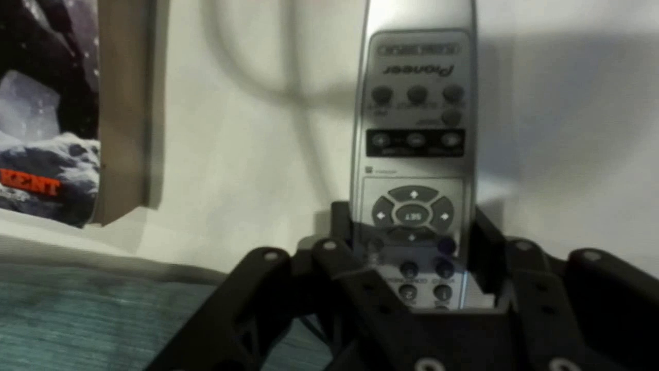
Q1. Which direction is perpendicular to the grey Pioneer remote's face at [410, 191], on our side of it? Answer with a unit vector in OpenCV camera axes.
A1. (-0.09, 0.20, -0.98)

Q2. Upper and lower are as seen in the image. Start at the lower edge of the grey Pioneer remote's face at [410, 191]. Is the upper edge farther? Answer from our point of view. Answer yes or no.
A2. no

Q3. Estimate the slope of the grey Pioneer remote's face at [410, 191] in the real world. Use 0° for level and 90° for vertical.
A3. 3 degrees

